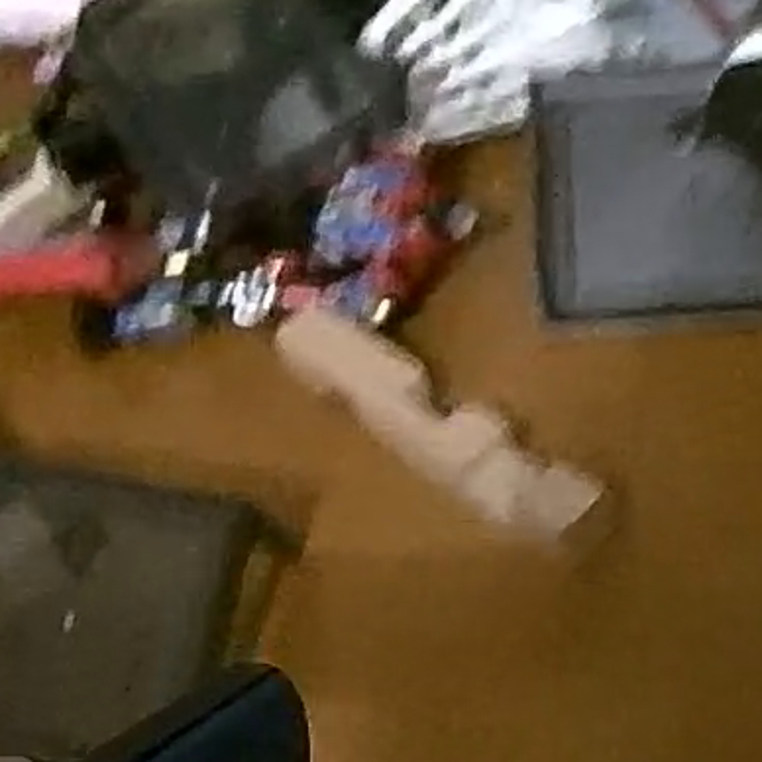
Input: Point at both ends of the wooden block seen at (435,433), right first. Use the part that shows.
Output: (591,544) and (281,321)
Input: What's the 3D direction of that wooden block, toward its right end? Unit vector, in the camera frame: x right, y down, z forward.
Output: x=0.63, y=0.45, z=-0.63
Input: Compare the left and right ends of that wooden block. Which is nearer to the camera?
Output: right
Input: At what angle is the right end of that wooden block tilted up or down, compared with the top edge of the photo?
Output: down by 36 degrees
